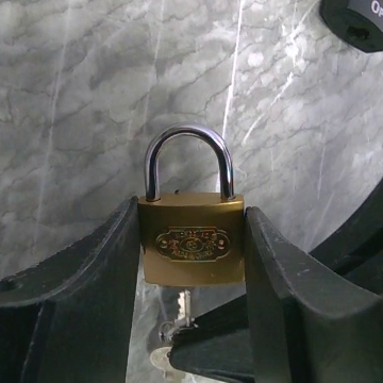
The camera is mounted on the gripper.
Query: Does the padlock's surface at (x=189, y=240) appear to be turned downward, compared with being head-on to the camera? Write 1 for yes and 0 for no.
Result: 1
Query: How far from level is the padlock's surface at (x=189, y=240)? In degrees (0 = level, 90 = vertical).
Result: 40°
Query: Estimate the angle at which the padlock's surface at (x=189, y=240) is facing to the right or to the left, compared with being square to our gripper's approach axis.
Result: 0°
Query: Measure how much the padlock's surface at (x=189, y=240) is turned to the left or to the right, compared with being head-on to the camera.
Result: to the left by 4°
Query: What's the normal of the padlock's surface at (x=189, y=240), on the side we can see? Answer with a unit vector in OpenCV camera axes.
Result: [-0.06, 0.41, -0.91]
